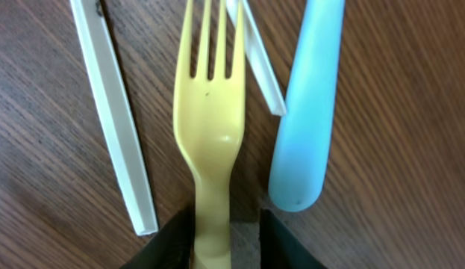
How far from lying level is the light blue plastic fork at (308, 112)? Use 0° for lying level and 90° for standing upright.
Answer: 1°
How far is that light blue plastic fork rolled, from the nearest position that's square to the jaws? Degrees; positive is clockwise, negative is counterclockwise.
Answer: 7
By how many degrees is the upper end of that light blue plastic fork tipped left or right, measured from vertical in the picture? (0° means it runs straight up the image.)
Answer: 9° right
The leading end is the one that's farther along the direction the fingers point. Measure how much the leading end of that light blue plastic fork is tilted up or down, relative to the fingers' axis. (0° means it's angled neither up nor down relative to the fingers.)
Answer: 72° up
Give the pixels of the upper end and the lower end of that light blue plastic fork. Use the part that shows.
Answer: (327, 0) and (291, 212)
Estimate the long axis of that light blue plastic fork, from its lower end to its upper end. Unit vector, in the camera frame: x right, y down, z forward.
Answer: [0.12, -0.98, -0.14]
